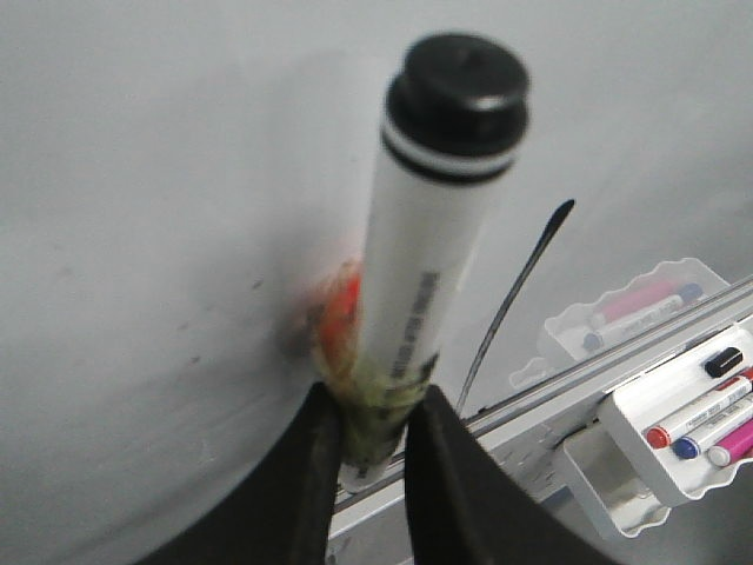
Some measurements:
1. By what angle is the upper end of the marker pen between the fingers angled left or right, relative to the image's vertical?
13 degrees right.
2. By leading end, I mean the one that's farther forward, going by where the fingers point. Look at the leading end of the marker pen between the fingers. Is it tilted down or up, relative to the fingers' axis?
Down.
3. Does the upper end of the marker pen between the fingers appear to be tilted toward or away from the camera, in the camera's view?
Toward.
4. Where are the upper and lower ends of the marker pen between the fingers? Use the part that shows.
(466, 35) and (363, 477)
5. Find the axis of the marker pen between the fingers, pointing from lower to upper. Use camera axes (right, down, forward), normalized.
(0.11, -0.64, -0.76)
